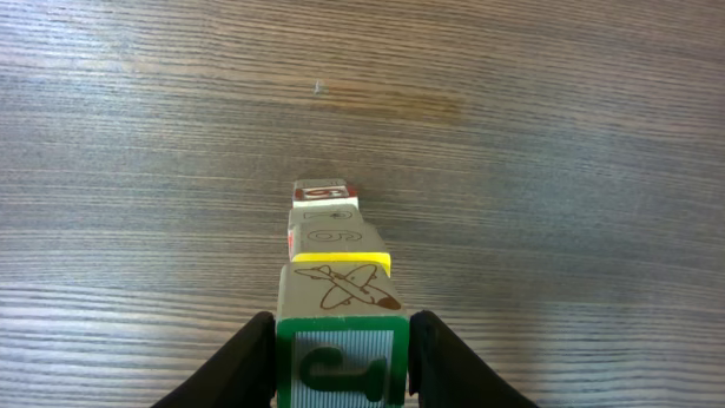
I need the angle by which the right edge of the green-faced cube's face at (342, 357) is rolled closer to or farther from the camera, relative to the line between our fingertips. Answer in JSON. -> {"direction": "farther", "degrees": 3}
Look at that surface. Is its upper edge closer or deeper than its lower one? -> closer
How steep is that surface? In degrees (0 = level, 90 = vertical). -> 5 degrees
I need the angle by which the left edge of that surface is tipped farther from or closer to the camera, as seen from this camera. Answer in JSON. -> {"direction": "closer", "degrees": 3}
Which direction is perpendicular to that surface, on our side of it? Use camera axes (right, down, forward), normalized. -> (0.09, 0.17, -0.98)
